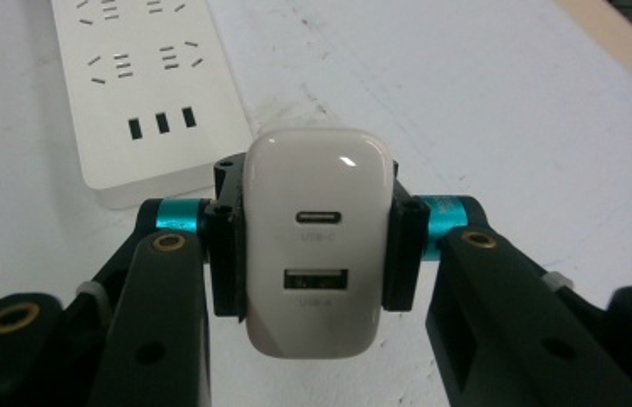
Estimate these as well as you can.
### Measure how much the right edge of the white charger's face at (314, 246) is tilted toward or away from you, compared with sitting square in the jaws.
toward me by 1 degree

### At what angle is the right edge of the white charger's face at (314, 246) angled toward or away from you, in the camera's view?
away from me by 6 degrees

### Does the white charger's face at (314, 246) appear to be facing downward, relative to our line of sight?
yes

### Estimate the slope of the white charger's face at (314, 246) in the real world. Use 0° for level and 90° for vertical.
33 degrees

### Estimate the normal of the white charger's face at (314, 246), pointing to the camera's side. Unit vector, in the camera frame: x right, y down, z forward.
[0.11, 0.20, -0.97]

